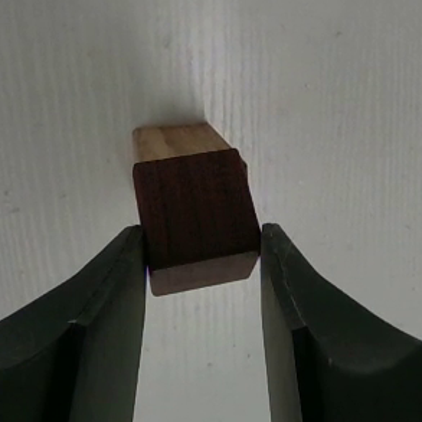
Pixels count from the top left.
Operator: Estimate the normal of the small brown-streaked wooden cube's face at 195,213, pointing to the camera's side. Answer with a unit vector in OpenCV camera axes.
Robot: [0.06, -0.35, -0.93]
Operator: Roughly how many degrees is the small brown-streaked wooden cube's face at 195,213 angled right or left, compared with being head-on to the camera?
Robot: 2° right
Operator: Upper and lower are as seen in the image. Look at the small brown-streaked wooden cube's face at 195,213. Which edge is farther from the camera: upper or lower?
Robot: The upper edge
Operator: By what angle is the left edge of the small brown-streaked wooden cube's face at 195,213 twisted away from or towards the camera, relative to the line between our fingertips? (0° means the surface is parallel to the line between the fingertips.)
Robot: 5° towards the camera
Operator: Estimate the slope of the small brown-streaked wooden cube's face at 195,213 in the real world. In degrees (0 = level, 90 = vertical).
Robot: 41°
